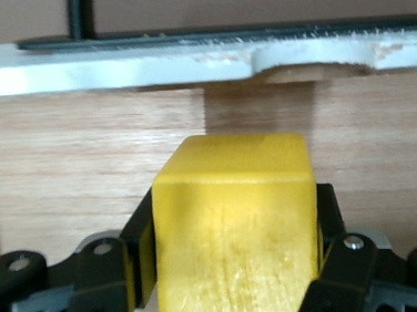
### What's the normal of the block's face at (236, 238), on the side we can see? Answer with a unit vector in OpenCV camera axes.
[-0.14, 0.28, -0.95]

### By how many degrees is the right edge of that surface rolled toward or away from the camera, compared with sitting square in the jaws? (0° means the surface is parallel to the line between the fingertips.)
Toward by 1°

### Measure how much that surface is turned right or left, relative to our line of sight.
Left by 4°

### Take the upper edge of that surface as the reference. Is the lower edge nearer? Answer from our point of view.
No

